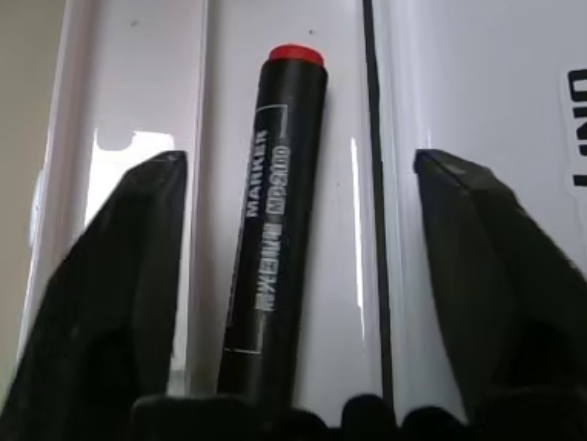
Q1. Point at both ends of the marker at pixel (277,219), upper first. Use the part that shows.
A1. (300,45) and (252,405)

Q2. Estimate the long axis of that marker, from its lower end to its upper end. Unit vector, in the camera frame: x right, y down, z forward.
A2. (0.13, -0.97, 0.20)

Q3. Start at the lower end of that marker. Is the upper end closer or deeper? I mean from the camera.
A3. deeper

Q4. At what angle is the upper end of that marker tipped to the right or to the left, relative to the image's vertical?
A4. 8 deg right

